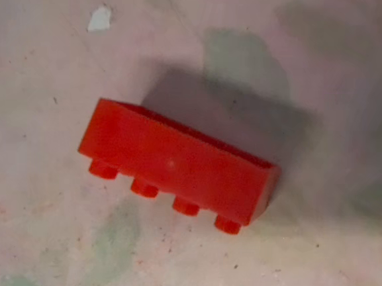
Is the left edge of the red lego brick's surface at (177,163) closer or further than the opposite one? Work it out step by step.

Normal (right, down, forward): x=-0.21, y=0.01, z=-0.98
Result: Further.

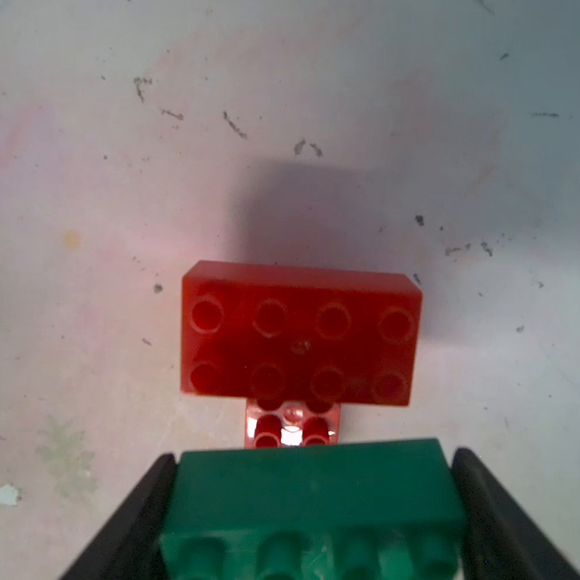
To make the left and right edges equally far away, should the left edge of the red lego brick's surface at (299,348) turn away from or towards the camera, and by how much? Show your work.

Normal (right, down, forward): x=0.01, y=0.29, z=-0.96
Result: Turn it 2 deg away from the camera.

